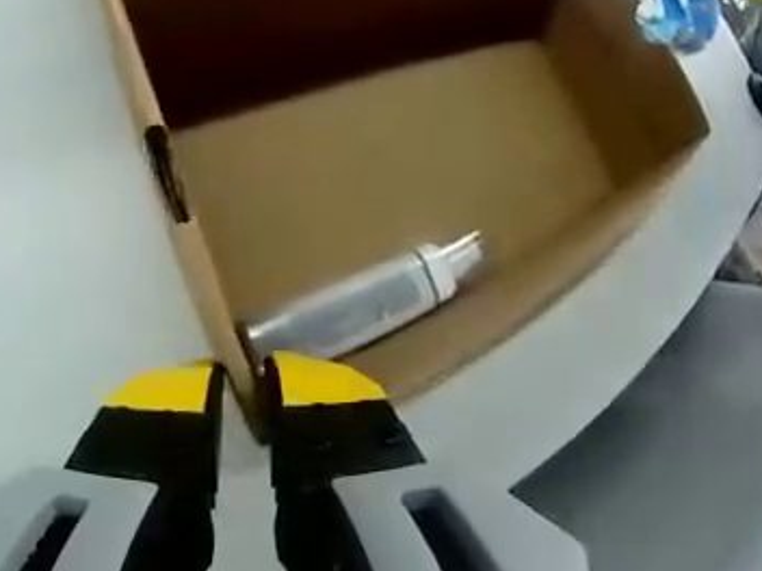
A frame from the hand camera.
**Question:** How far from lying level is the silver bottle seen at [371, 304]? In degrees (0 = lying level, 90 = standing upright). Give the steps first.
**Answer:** Ends: right [485, 248]; left [252, 351]
Axis, left to right (right, down, forward): [0.84, -0.36, 0.41]
Up: [0.38, -0.12, -0.92]
Result: 1 degree

